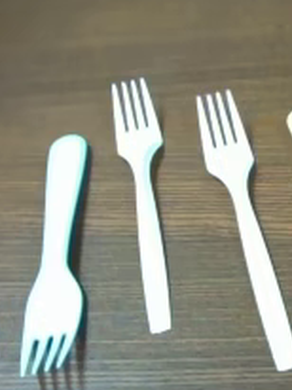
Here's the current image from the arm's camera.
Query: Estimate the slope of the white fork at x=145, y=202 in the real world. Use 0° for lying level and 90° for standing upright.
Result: 1°.
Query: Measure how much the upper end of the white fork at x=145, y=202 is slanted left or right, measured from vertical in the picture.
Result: Left by 7°.
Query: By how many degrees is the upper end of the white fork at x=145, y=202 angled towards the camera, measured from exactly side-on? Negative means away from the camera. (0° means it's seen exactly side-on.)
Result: -46
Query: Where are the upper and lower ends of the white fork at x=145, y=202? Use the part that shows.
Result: x=131, y=79 and x=160, y=332
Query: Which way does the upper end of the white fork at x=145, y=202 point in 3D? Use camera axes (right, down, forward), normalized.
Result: (-0.09, -0.71, 0.70)
